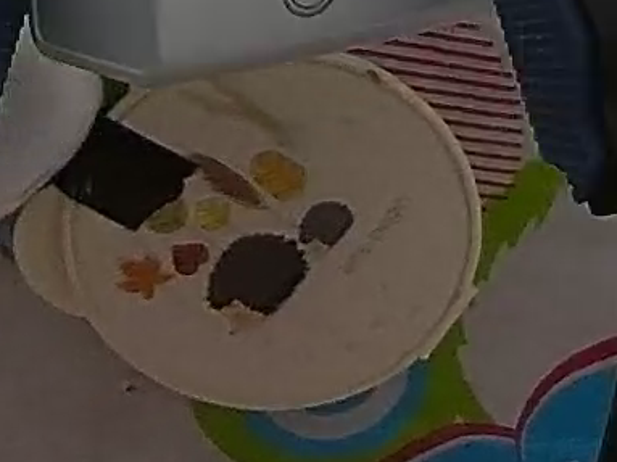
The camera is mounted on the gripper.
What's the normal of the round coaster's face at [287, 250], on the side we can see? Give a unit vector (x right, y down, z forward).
(0.04, 0.29, -0.96)
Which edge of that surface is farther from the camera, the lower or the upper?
The lower edge
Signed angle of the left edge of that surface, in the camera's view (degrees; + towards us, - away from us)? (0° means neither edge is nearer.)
1
